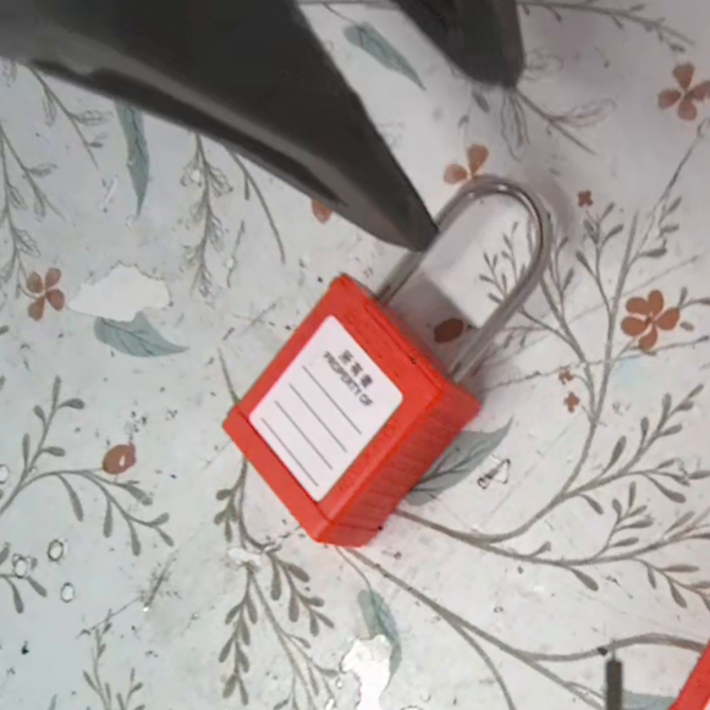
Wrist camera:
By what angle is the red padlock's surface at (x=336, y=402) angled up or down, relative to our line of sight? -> Up by 13°.
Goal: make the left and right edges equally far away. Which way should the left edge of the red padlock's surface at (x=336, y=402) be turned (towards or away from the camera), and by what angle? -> Turn it towards the camera by 33°.
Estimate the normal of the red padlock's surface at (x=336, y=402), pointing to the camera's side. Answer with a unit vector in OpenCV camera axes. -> [-0.51, -0.23, -0.82]
